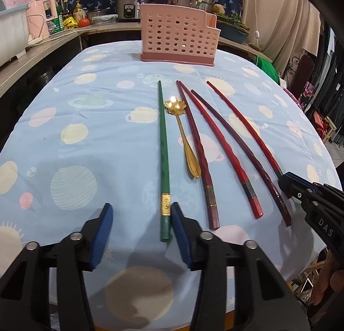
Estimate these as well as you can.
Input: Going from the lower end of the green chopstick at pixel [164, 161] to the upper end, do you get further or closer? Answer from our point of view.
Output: further
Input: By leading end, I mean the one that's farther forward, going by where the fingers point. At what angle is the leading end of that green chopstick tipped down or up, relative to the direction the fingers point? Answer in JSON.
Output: {"direction": "up", "degrees": 41}
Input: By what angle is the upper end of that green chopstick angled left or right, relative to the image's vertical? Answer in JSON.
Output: {"direction": "left", "degrees": 2}
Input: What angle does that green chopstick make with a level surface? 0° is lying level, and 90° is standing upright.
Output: 1 degree
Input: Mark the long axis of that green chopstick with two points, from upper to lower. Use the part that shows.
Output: [159, 80] and [165, 242]
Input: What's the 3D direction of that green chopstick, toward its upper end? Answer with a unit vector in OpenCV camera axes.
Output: (-0.05, -0.84, 0.55)
